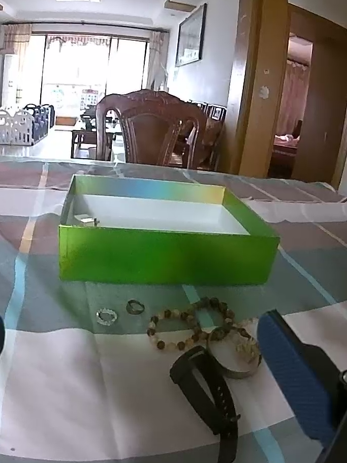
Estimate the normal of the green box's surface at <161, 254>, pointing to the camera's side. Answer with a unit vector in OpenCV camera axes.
x=0.21, y=0.45, z=-0.87
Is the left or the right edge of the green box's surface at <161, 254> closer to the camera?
Left
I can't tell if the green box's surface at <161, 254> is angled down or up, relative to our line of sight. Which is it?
Down
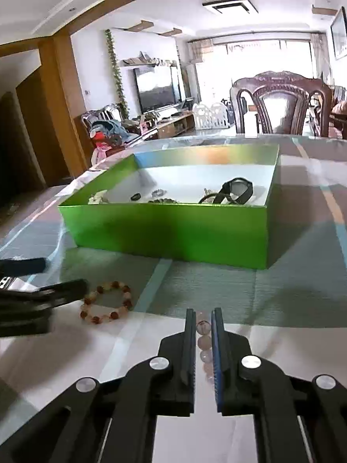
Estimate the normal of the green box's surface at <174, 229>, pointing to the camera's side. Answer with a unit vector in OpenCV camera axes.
x=-0.40, y=0.59, z=-0.70
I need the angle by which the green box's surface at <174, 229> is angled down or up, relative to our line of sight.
40° down
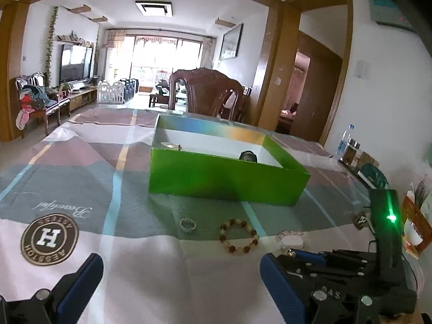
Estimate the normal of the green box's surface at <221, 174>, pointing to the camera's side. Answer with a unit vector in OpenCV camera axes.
x=0.21, y=0.48, z=-0.85
